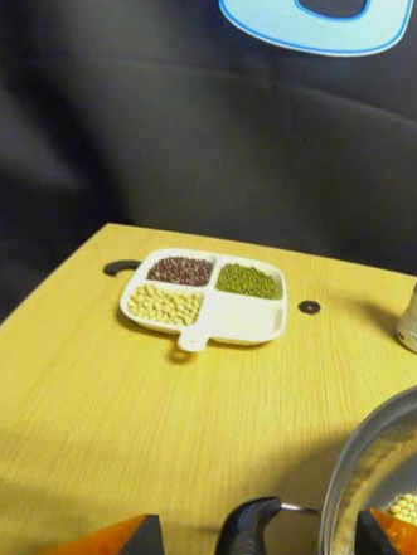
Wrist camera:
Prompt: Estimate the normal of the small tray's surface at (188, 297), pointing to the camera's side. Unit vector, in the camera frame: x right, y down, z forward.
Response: x=0.15, y=-0.86, z=-0.50

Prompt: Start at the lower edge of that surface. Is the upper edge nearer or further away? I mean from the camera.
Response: further away

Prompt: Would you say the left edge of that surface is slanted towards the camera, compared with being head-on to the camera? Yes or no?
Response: yes

